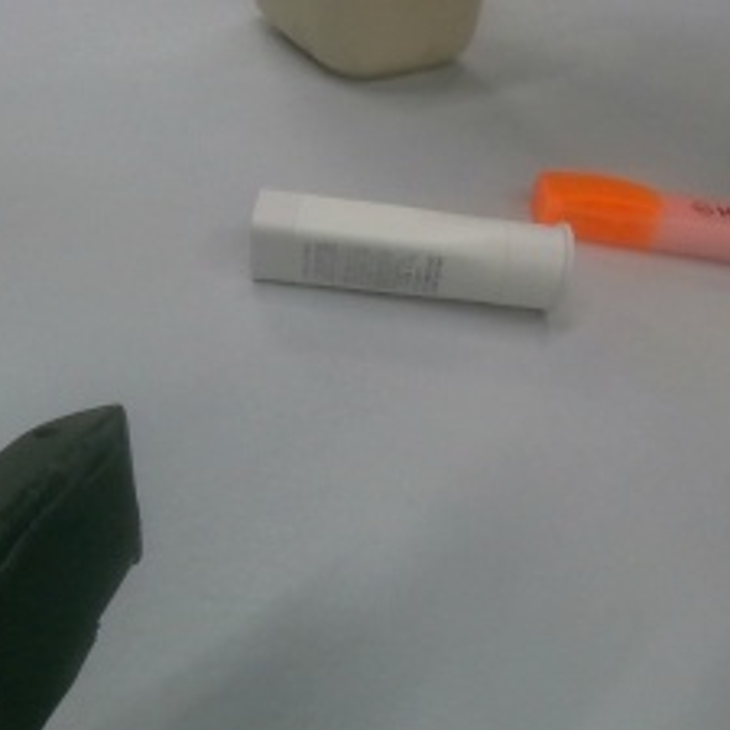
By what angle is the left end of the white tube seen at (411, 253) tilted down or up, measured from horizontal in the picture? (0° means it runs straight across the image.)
5° up
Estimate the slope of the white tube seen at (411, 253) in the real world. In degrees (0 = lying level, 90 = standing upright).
4°
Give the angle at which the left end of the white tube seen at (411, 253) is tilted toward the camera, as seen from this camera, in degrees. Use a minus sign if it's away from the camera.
5
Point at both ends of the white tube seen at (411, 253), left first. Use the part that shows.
(252, 240) and (570, 268)
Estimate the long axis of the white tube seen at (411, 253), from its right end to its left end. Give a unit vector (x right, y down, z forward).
[-1.00, -0.08, -0.03]
